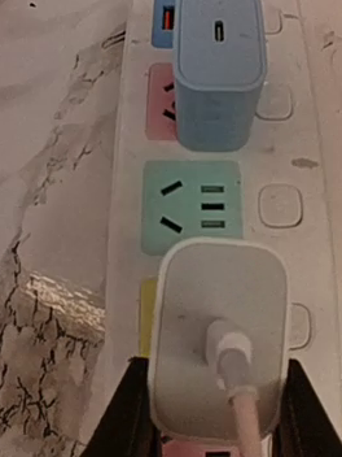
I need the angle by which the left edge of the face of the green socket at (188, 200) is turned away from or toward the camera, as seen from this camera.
0 deg
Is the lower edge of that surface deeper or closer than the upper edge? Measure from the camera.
closer
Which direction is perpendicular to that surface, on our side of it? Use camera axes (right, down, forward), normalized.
(-0.04, -0.25, -0.97)
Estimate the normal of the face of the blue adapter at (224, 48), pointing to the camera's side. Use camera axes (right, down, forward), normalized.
(-0.04, -0.20, -0.98)
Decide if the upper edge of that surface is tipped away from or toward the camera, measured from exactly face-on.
away
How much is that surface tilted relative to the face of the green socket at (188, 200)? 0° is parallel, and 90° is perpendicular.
2 deg
